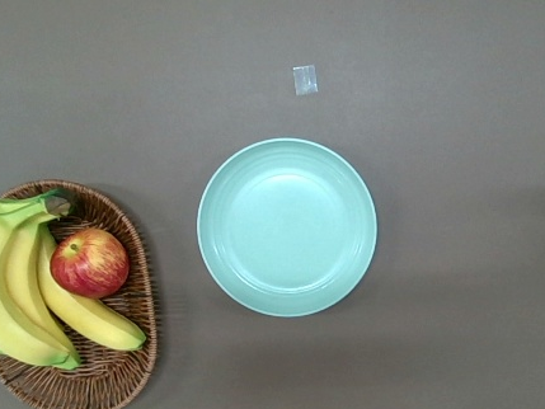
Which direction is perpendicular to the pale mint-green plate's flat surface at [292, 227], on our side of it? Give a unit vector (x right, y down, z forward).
x=-0.10, y=0.03, z=-0.99
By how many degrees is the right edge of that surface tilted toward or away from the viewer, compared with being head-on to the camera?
3 degrees toward
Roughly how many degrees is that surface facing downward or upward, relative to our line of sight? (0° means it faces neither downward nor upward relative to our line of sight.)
4 degrees down
